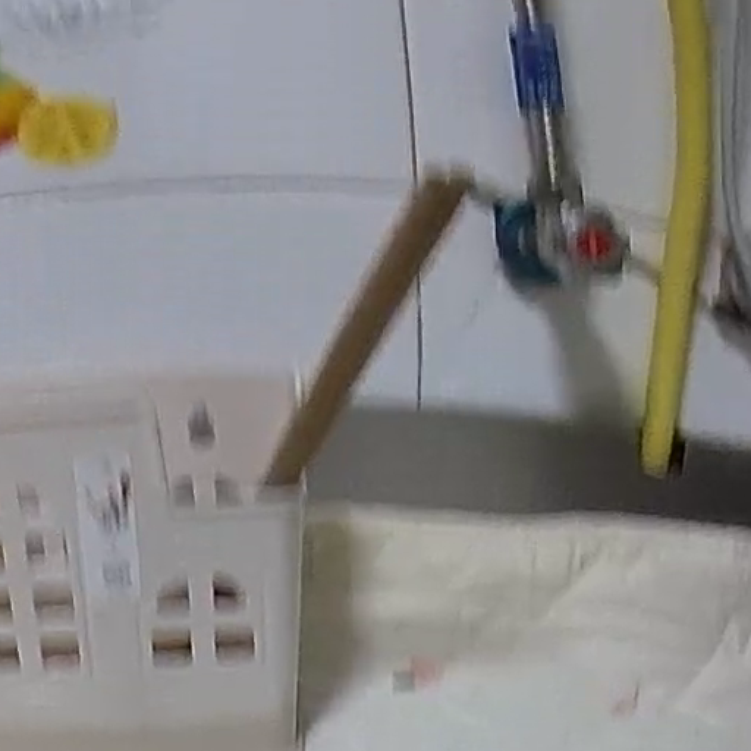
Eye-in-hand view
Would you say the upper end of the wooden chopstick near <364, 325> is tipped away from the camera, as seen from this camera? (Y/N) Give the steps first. Ends: upper <455, 165>; lower <272, 490>
Axis, lower to upper (right, down, forward): [0.45, -0.76, -0.48]
Result: N
